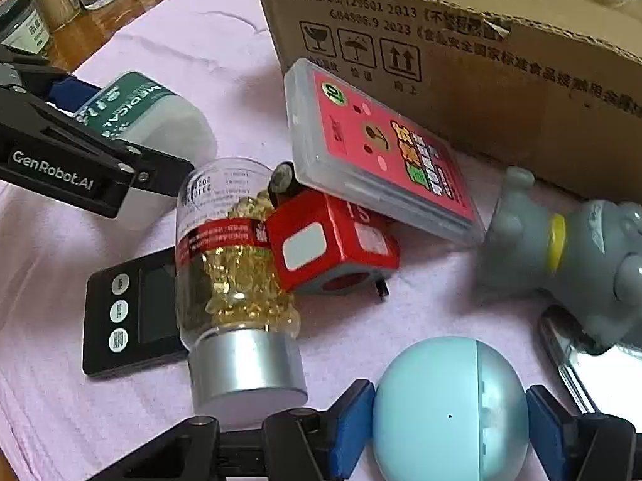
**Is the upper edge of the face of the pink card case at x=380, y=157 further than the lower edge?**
Yes.

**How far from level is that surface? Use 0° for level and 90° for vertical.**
50°.

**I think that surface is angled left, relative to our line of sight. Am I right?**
No.

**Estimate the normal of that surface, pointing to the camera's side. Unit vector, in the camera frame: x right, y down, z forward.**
x=0.59, y=-0.53, z=-0.61

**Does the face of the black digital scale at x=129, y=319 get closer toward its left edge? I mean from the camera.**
No.

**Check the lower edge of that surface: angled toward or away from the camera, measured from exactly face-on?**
Toward the camera.

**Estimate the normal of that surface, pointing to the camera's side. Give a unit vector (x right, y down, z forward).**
x=-0.18, y=-0.54, z=-0.82

